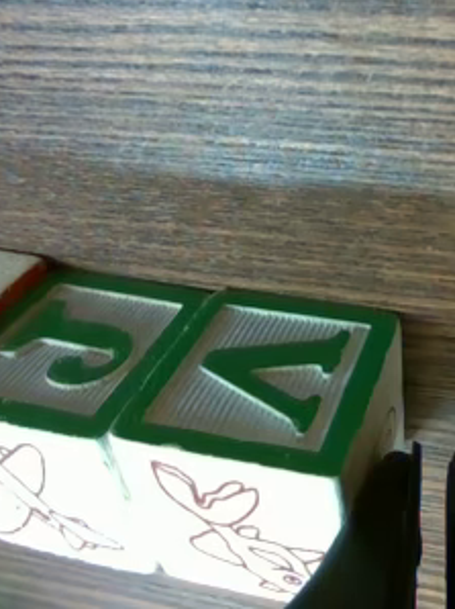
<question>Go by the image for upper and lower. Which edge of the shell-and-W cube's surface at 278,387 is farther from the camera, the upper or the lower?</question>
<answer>Upper.</answer>
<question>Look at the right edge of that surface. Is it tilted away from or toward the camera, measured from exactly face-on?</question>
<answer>Toward.</answer>
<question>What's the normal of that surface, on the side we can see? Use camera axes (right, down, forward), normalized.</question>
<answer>(-0.19, -0.73, -0.65)</answer>
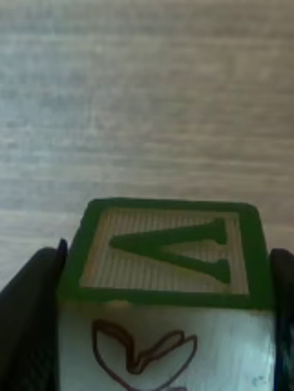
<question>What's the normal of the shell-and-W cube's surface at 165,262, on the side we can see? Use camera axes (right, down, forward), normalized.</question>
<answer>(0.02, -0.88, -0.48)</answer>
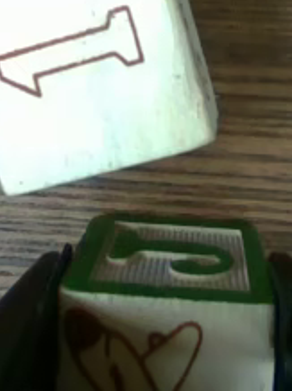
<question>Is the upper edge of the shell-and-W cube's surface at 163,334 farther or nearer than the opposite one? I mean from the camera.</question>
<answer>Nearer.</answer>
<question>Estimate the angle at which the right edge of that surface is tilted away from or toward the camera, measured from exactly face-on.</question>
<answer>0°.</answer>
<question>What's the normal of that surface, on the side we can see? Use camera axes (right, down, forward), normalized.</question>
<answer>(-0.03, 0.29, -0.96)</answer>
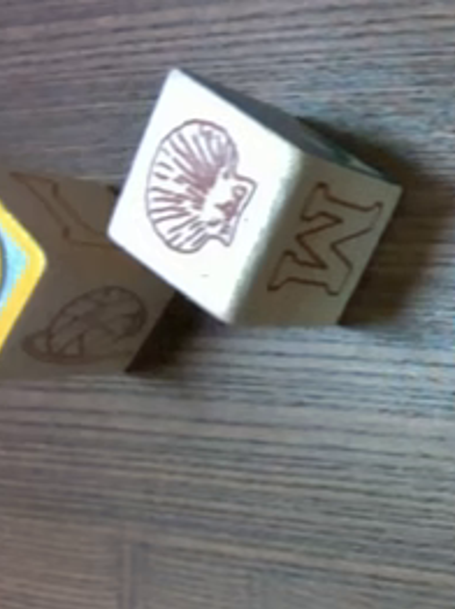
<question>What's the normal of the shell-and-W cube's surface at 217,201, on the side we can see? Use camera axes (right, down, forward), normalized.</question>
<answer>(-0.65, 0.02, -0.76)</answer>
